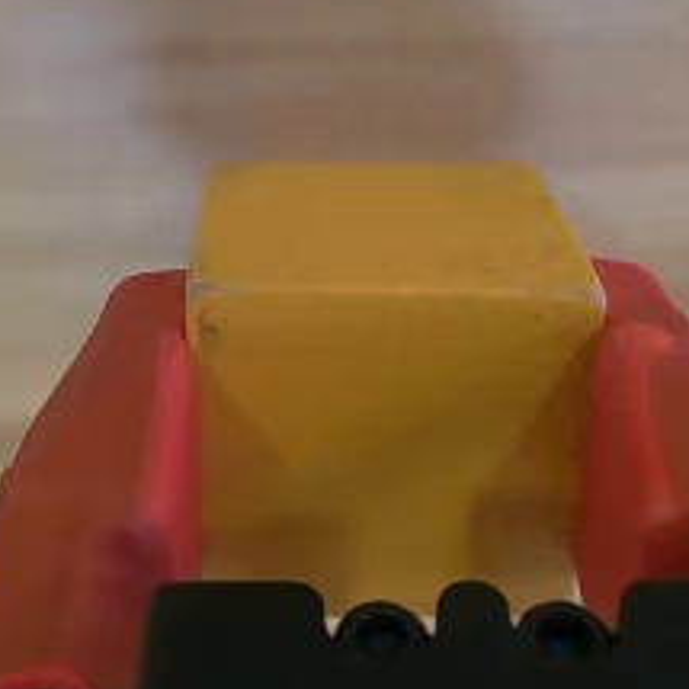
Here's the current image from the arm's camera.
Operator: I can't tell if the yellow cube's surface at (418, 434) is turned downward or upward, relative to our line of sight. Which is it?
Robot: Down
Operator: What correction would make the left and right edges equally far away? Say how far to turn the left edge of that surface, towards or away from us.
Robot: Turn it 4 degrees away from us
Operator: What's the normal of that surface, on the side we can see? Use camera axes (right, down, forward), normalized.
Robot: [0.00, 0.52, -0.86]
